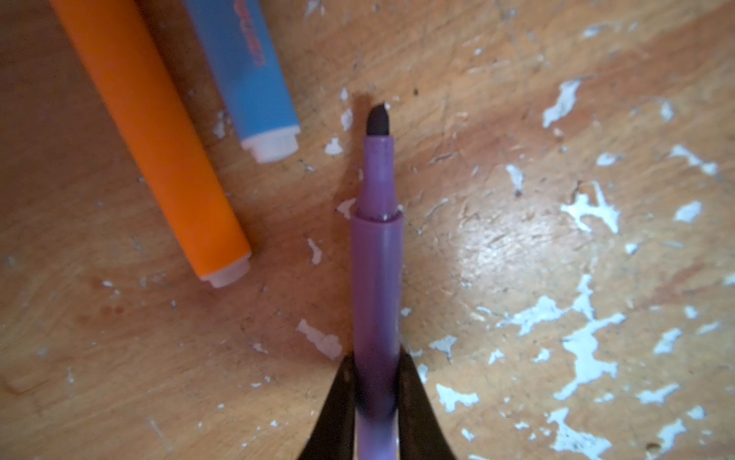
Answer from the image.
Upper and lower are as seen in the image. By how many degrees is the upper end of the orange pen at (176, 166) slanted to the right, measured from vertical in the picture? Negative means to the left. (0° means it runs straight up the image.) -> -27
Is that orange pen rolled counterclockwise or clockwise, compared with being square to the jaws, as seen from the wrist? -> Counterclockwise.
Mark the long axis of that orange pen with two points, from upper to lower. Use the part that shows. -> (92, 0) and (234, 280)
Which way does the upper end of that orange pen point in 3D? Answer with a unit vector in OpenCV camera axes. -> x=-0.32, y=-0.90, z=-0.30
